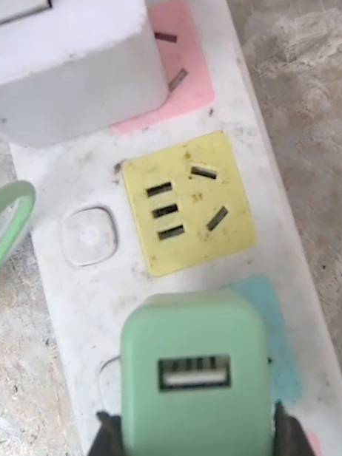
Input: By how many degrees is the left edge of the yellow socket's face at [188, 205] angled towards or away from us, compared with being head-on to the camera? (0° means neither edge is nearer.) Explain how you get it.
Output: Normal (right, down, forward): (-0.13, -0.01, -0.99)
Result: Away from us by 6°.
